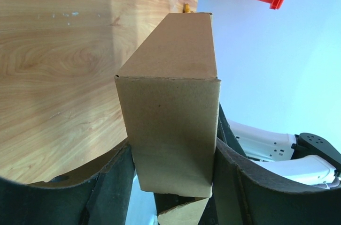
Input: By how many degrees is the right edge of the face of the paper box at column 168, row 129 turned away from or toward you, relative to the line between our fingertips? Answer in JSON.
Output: {"direction": "toward", "degrees": 4}
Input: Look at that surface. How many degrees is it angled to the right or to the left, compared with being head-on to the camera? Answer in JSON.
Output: {"direction": "left", "degrees": 7}
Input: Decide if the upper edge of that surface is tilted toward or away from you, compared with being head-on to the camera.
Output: Toward.
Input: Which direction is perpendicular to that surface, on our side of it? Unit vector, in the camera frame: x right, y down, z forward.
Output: [-0.09, 0.59, -0.80]
